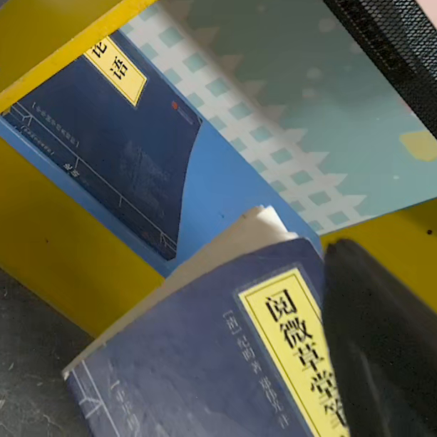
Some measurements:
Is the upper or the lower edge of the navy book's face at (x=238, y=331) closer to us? upper
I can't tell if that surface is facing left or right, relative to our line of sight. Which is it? right
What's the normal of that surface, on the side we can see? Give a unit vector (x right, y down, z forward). (0.29, 0.18, -0.94)
